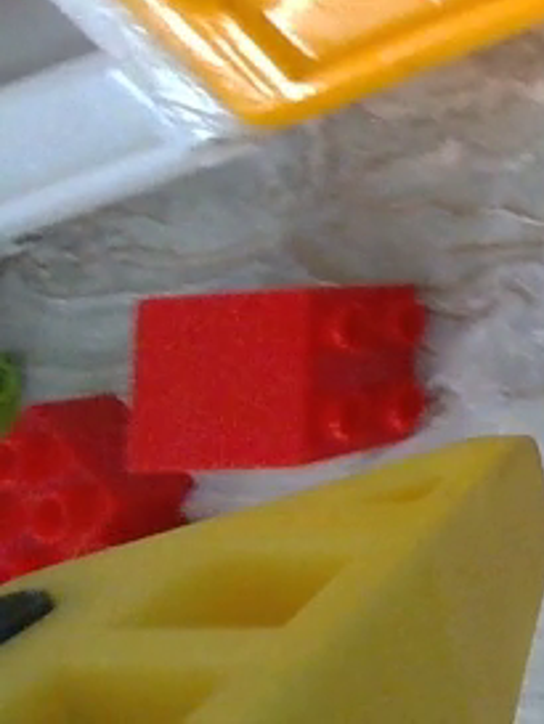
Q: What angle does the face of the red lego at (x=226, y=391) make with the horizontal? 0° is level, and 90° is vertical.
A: 0°
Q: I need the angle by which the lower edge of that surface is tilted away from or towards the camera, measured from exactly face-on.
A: 5° away
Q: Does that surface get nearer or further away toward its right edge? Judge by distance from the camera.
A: nearer
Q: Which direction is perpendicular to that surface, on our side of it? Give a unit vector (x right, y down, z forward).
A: x=-0.65, y=0.05, z=-0.75
